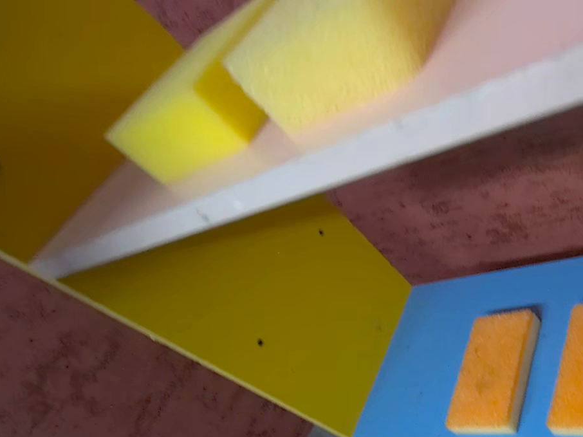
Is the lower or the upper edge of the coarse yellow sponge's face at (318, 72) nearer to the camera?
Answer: Upper
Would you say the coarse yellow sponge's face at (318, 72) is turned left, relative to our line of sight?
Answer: Yes
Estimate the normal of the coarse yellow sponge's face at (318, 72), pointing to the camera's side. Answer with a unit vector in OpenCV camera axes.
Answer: x=-0.44, y=0.71, z=-0.55
